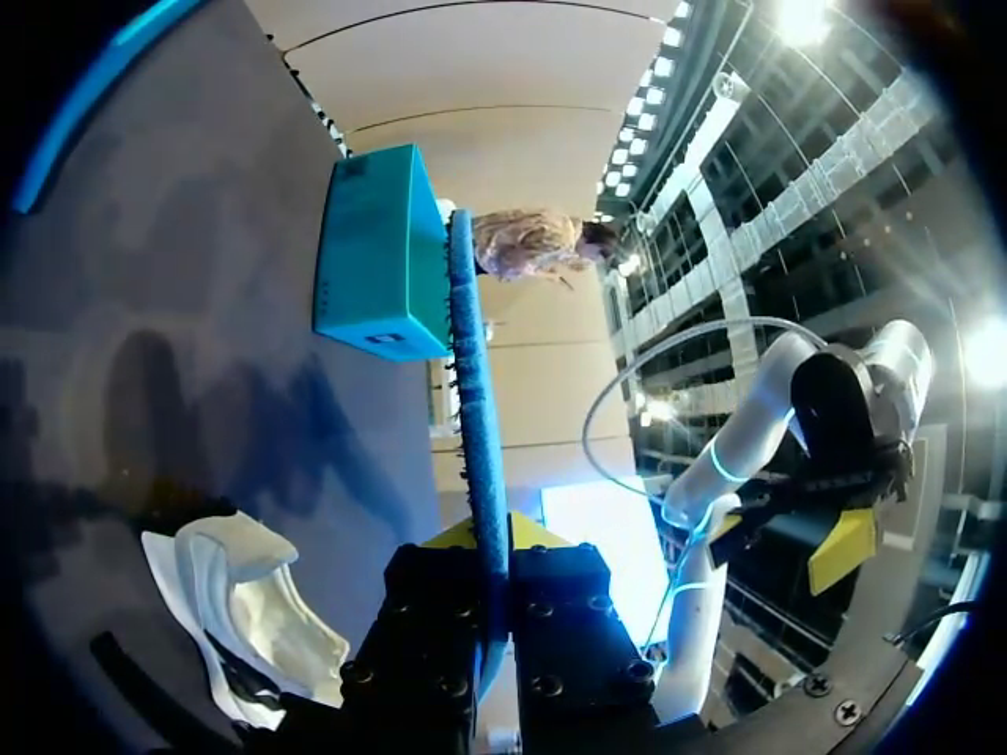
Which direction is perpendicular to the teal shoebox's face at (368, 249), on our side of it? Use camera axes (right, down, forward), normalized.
(-0.03, -0.06, -1.00)
